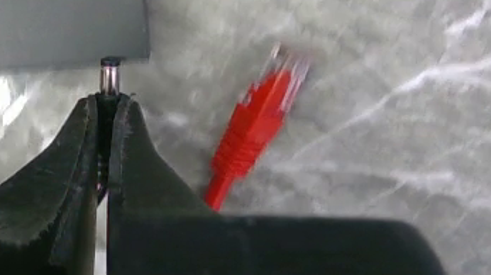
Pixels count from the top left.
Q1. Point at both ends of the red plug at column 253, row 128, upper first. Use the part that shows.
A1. column 298, row 53 and column 206, row 203

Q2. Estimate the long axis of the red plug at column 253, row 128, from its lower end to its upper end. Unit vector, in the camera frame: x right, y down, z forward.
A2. [0.50, -0.82, -0.28]

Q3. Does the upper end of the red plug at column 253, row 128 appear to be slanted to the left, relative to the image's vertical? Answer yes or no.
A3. No

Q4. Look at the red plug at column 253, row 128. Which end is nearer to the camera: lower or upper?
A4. The upper end

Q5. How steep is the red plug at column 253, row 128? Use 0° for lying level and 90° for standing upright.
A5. 8 degrees

